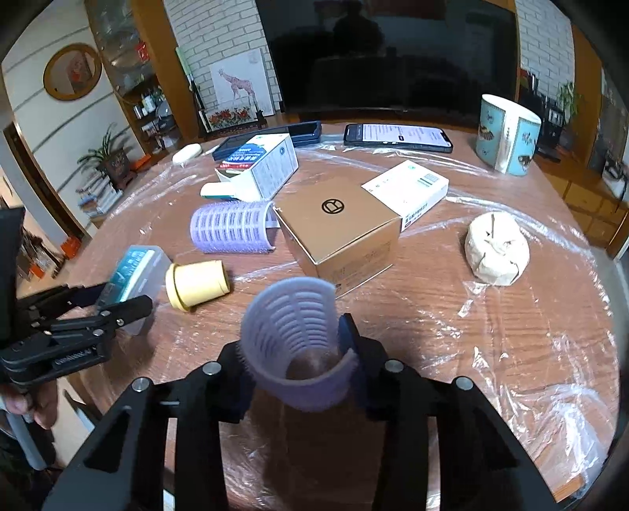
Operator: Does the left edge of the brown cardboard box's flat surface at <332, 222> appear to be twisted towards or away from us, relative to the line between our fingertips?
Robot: Away
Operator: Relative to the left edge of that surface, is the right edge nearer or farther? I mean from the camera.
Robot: Nearer
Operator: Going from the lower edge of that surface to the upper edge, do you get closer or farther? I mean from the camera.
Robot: Farther
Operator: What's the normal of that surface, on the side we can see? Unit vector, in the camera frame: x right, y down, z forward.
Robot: [-0.17, -0.58, -0.80]
